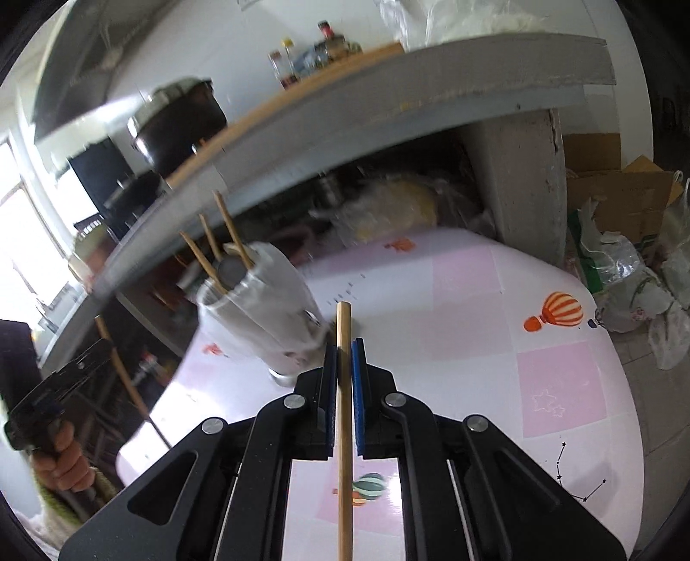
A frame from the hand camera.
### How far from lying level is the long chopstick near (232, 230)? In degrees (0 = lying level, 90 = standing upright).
75°

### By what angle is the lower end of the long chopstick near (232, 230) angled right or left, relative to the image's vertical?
24° right

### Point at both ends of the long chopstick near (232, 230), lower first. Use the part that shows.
(250, 269) and (215, 190)

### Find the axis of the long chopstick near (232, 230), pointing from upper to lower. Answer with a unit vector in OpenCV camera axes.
(0.33, 0.86, 0.39)

